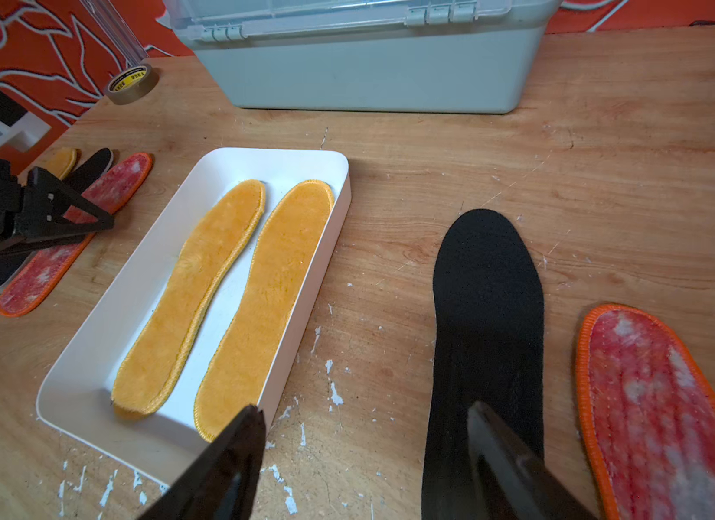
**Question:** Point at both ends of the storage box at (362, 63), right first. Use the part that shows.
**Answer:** (542, 68) and (178, 58)

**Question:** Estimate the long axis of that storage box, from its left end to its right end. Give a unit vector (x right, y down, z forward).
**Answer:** (0.94, 0.19, -0.28)

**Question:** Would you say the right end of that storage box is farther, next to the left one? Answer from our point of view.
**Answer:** No.

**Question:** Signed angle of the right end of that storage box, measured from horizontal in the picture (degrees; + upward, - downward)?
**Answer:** -2

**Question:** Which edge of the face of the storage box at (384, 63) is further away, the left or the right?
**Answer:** The left edge.

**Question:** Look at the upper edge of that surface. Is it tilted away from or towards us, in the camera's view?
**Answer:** Towards us.

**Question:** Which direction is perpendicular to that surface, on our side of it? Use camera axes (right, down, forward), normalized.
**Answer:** (-0.26, 0.93, -0.27)

